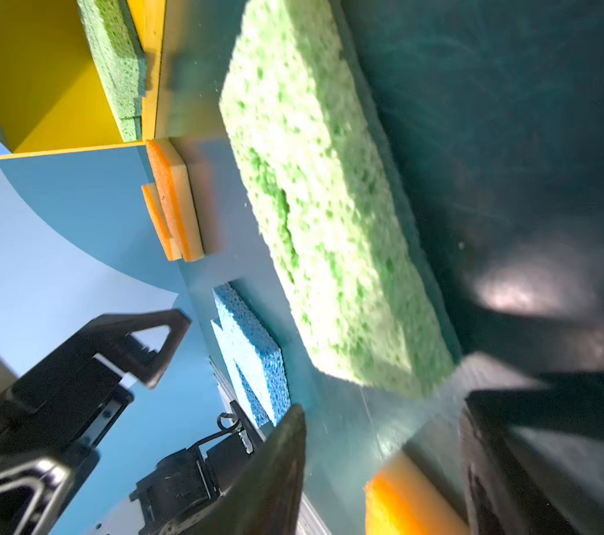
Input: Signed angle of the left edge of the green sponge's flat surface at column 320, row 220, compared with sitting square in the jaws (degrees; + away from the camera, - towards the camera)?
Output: 48
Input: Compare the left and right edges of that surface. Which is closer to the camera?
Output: the right edge
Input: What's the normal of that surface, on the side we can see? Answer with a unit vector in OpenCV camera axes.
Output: [-0.86, 0.32, -0.40]
